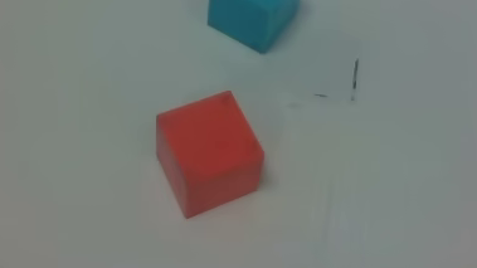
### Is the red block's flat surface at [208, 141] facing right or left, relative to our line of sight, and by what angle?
right by 3°

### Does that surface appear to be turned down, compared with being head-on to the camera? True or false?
false

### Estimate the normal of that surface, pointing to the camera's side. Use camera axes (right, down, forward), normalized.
x=0.08, y=-0.48, z=-0.87

